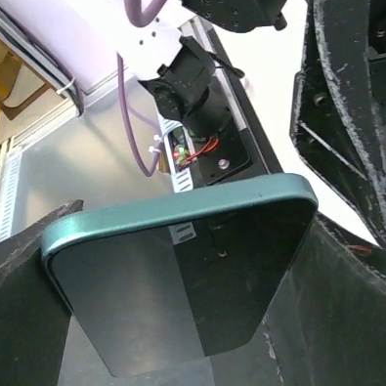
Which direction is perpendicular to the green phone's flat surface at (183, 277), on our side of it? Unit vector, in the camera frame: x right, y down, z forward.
(0.22, 0.75, -0.62)
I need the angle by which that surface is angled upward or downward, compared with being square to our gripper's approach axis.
5° up
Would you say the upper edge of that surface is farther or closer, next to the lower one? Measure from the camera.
closer
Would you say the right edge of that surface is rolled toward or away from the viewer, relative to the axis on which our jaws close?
away
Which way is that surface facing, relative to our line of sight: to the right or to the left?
right
